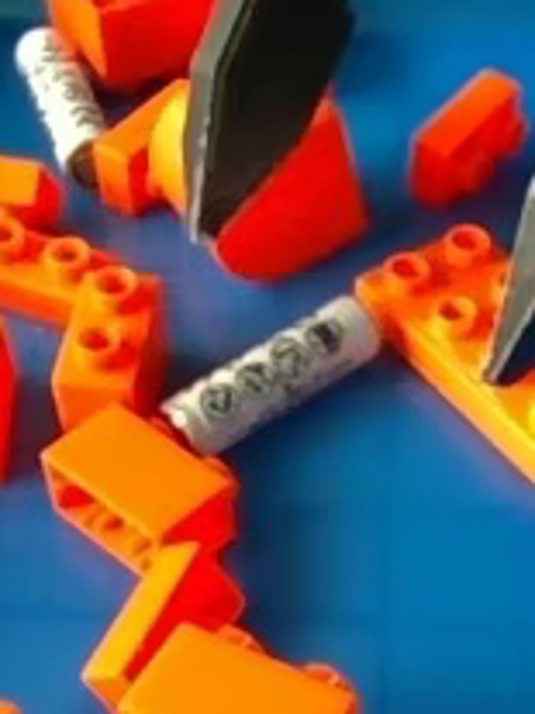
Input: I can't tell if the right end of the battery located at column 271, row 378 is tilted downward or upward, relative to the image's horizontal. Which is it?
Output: Up.
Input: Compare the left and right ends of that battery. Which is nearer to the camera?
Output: Left.
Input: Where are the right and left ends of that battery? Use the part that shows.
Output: column 370, row 319 and column 174, row 437
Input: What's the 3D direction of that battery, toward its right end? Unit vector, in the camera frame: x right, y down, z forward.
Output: (0.79, -0.46, 0.42)
